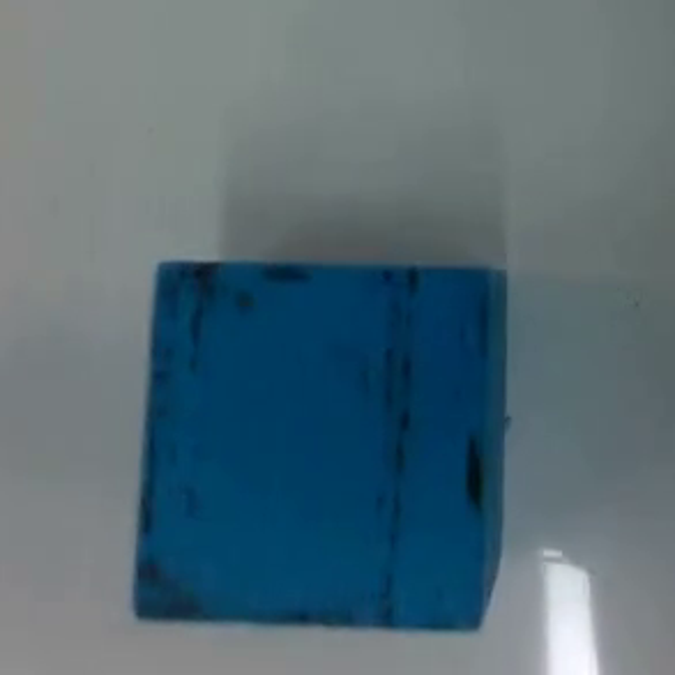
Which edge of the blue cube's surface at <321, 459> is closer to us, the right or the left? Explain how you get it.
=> Normal (right, down, forward): x=-0.16, y=0.00, z=-0.99
Result: Right
